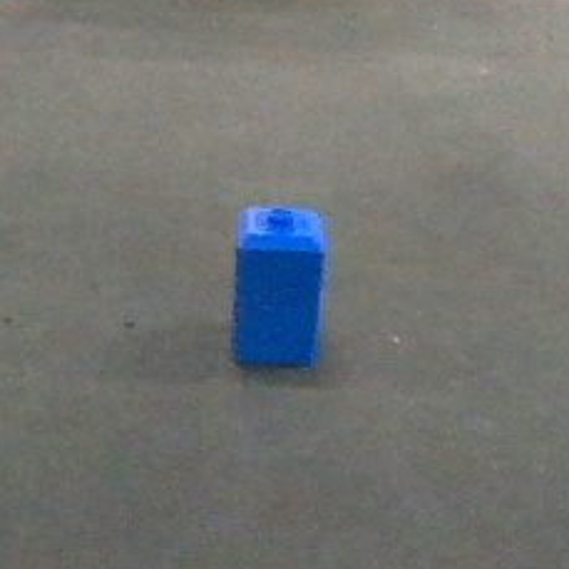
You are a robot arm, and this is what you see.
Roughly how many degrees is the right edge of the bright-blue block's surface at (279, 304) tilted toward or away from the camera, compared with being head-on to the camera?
2° away
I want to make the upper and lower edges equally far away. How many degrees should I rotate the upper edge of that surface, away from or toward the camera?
Turn it 27° away from the camera
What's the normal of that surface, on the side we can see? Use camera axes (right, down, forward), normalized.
[0.04, 0.44, -0.90]
